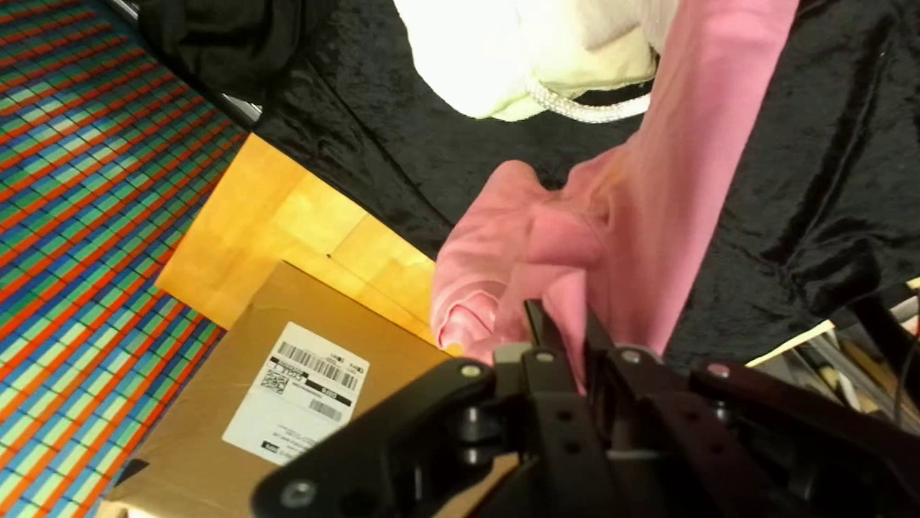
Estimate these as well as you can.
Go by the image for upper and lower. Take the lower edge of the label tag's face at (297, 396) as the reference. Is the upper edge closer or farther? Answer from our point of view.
farther

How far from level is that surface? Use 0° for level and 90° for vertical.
86 deg

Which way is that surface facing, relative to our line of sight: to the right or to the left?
right

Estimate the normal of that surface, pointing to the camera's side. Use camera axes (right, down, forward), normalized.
x=0.48, y=-0.69, z=-0.54

